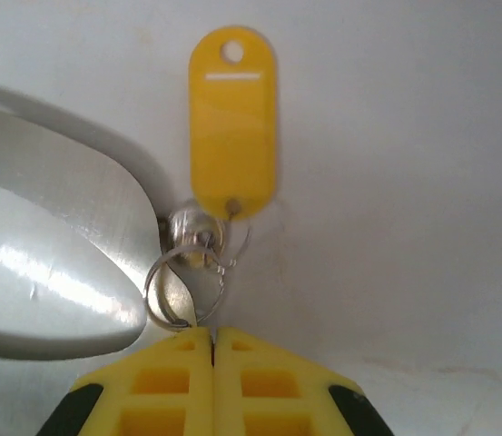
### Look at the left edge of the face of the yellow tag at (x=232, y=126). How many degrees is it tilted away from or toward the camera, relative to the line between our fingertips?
2° away from the camera.

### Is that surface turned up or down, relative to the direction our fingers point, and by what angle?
20° up.

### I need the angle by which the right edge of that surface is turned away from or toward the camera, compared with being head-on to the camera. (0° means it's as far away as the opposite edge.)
1° away from the camera.

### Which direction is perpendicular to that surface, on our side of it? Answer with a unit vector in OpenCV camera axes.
(0.06, 0.12, -0.99)

